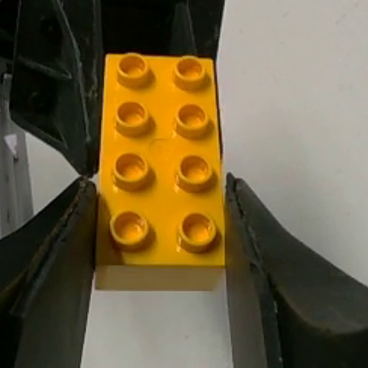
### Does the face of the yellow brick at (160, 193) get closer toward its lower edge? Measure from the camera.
yes

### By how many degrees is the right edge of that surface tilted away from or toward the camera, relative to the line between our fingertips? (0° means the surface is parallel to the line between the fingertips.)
away by 7°

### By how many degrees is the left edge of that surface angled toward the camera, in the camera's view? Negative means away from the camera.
5

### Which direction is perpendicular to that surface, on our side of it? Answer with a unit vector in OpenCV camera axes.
(0.11, -0.45, -0.89)

